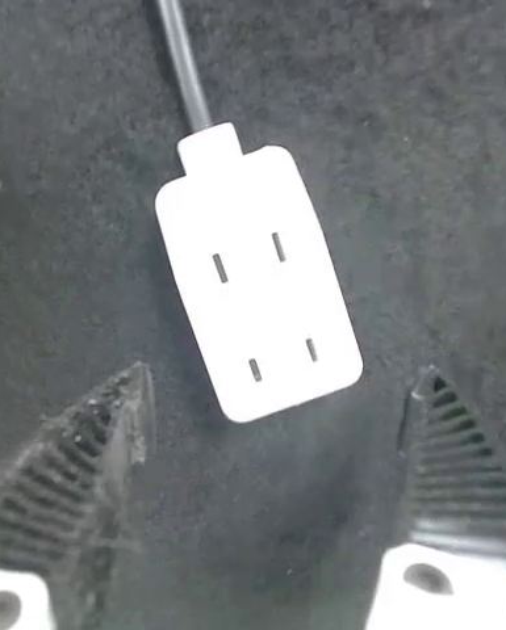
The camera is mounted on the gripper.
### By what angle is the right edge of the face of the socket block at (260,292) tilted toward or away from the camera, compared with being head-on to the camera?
4° away

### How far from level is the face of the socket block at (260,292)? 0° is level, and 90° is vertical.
7°

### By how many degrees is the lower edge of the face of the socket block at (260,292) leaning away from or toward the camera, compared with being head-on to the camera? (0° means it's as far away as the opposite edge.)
4° away

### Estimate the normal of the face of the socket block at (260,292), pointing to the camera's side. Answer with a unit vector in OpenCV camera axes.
x=0.05, y=0.11, z=-0.99

